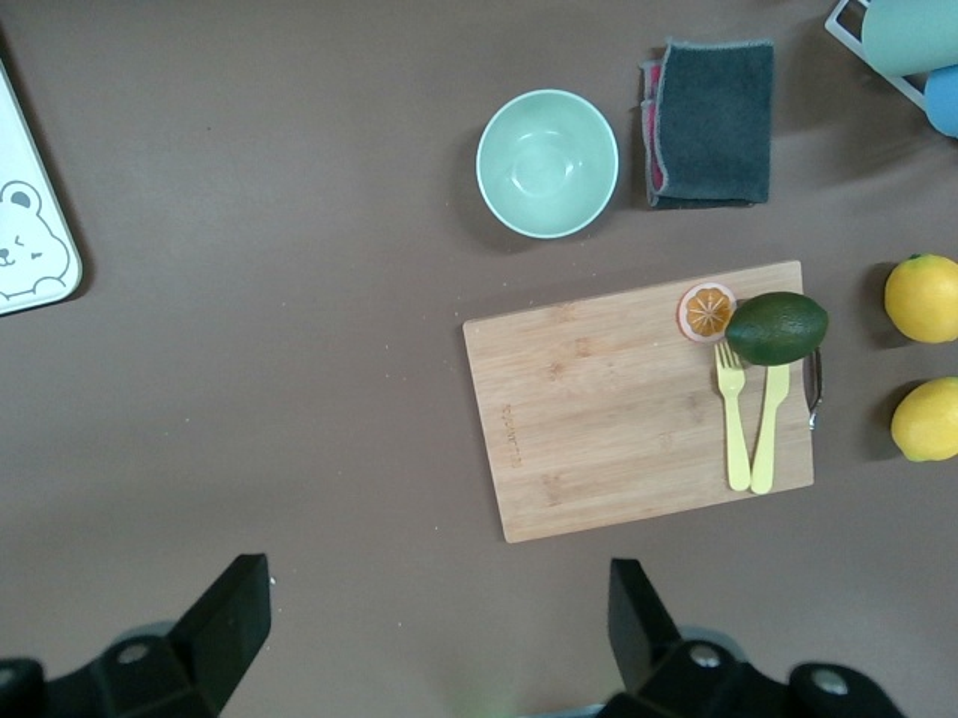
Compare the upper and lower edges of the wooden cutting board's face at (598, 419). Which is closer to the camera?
The upper edge.
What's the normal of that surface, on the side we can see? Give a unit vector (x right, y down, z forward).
(0.02, 0.23, -0.97)
